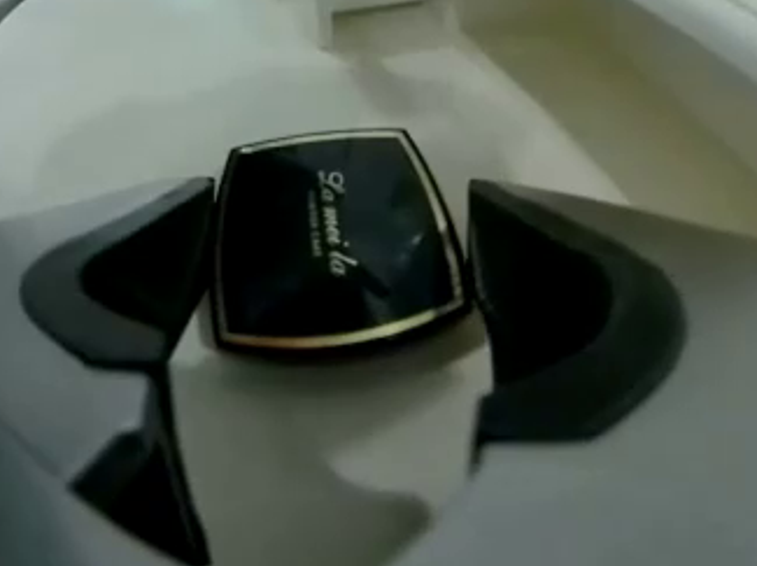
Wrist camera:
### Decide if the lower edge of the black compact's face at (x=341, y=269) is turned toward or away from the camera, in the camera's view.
Toward the camera.

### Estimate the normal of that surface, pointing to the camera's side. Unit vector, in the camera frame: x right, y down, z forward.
[0.08, -0.34, -0.94]

